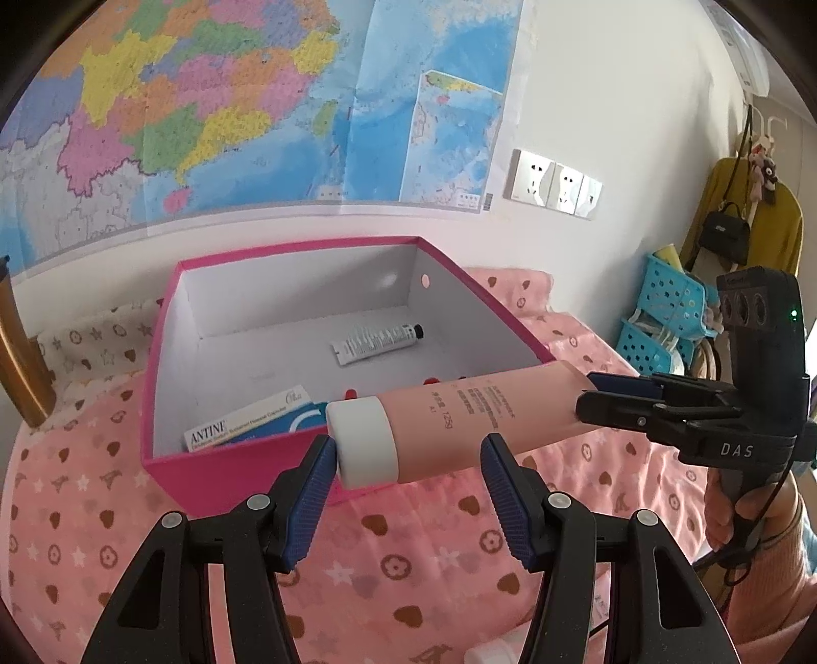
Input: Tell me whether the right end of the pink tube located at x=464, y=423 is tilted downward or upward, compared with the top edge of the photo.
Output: up
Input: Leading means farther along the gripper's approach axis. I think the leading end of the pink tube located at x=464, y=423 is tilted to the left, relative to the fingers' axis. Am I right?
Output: nope
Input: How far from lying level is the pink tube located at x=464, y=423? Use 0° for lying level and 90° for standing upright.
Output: 3 degrees
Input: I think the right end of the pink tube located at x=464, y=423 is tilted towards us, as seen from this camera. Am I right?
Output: nope
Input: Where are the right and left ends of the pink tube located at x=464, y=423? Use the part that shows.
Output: x=593, y=384 and x=332, y=452
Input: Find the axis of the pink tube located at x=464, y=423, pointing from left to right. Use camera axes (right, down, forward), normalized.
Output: [0.91, -0.08, 0.41]
